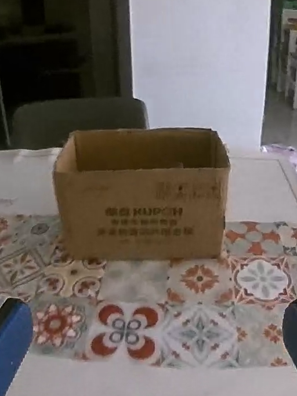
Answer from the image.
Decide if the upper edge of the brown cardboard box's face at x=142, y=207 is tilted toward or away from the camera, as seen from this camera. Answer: Toward.
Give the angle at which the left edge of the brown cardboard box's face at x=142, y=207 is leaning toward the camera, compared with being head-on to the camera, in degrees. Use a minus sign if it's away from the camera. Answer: -3
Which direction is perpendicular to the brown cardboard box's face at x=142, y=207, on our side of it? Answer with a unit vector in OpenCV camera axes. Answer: [-0.03, 0.55, -0.84]
